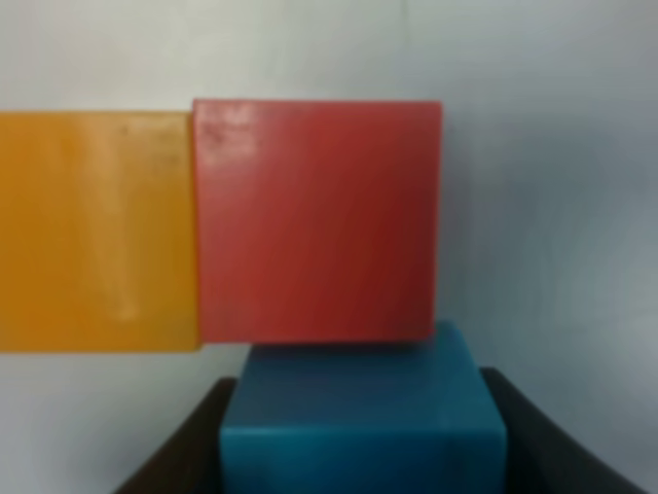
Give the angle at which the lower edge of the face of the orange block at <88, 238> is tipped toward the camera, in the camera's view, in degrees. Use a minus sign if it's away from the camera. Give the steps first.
Normal (right, down, forward): [0.03, 0.20, -0.98]
Result: -11

